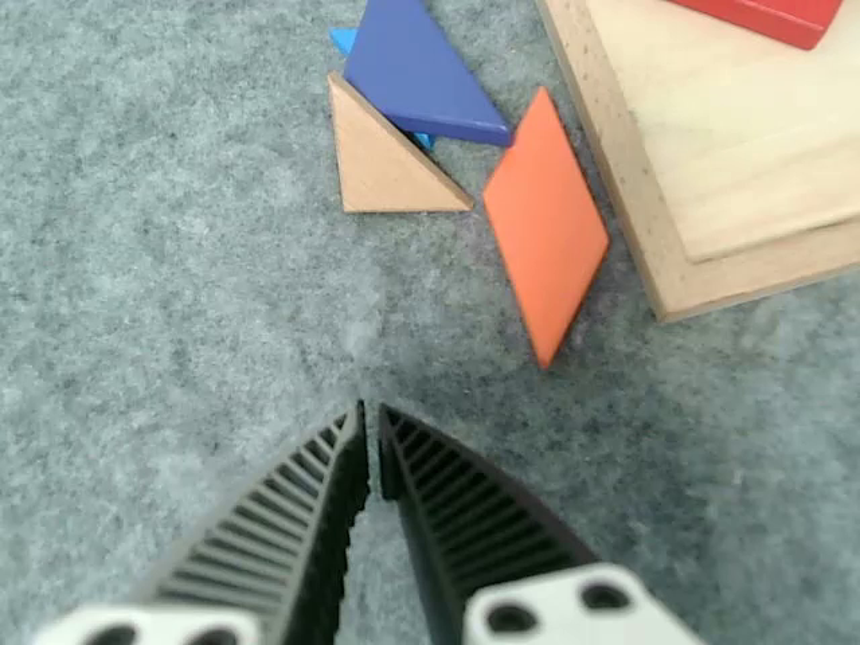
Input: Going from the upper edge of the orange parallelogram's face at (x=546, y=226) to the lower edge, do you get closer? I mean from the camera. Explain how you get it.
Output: Normal (right, down, forward): (-0.43, -0.23, -0.87)
Result: Yes
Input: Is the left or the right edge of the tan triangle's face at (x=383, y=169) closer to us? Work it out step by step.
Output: Normal (right, down, forward): (-0.11, 0.18, -0.98)
Result: The right edge
